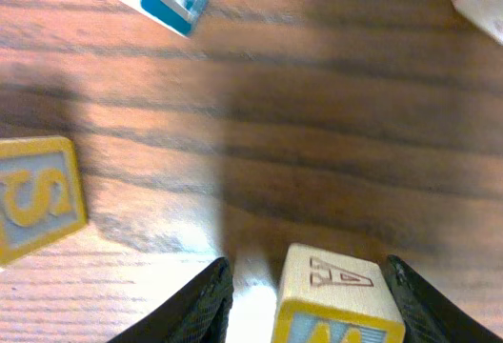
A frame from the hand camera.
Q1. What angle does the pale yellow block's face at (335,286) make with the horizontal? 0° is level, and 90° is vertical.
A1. 84°

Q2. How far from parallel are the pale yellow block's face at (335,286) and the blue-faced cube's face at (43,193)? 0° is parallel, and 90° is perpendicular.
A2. 74°

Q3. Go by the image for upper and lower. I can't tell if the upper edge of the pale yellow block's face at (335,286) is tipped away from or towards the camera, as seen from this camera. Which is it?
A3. Away from the camera

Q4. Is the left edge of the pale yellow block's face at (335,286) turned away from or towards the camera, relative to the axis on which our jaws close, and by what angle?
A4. Towards the camera by 11°

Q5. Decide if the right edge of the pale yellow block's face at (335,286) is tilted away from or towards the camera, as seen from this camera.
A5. Away from the camera

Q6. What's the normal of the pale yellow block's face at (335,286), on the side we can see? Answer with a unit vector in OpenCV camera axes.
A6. [0.16, -0.94, -0.30]

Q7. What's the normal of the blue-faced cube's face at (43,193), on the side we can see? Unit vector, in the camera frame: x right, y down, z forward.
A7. [0.98, -0.07, -0.20]

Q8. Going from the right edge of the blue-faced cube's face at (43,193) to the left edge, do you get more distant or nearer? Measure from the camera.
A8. Nearer

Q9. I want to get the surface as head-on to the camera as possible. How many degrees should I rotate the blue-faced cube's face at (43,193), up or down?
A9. Turn it down by 4°

